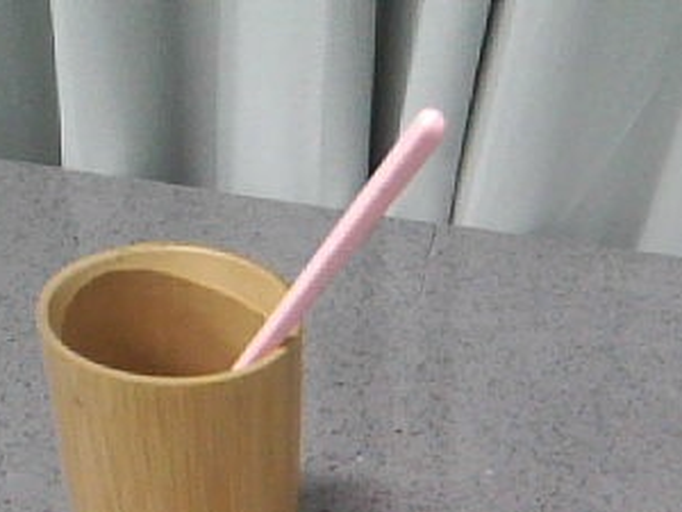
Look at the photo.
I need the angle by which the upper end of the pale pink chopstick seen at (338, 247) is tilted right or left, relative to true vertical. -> 27 degrees right.
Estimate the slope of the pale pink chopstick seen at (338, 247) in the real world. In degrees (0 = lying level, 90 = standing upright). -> 60 degrees.
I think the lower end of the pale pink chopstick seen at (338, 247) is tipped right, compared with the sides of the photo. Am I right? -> No.
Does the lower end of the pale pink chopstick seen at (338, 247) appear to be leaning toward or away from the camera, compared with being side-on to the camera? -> Away.
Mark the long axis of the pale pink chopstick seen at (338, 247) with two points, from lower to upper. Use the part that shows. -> (240, 375) and (440, 113)
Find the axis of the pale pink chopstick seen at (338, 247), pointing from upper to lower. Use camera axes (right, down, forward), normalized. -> (-0.49, 0.62, 0.61)
